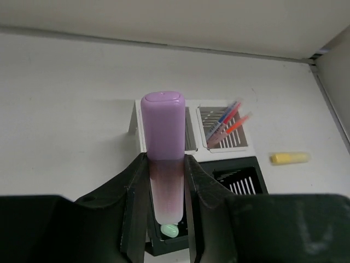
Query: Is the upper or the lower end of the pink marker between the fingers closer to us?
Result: Upper.
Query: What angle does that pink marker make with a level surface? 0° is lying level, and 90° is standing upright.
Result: 56 degrees.
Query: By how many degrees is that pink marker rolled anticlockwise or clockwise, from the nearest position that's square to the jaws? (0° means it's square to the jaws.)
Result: Anticlockwise by 1 degree.
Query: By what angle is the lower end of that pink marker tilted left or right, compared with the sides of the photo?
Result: Right by 4 degrees.
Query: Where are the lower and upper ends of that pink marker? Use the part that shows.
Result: 169,224 and 161,91
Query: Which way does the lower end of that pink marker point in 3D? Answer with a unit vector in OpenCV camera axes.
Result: (0.02, 0.81, 0.58)
